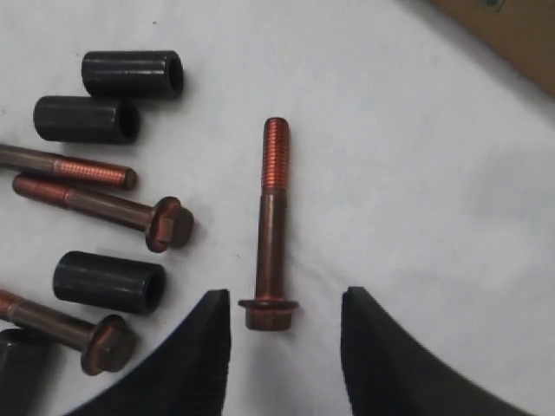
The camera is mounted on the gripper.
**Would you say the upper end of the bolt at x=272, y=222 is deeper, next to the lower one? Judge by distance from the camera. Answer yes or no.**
Yes.

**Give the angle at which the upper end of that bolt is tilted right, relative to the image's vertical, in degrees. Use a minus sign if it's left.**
2

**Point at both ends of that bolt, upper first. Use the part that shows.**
x=276, y=118 and x=267, y=330

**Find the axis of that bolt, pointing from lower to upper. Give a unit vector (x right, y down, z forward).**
(0.04, -0.98, 0.17)

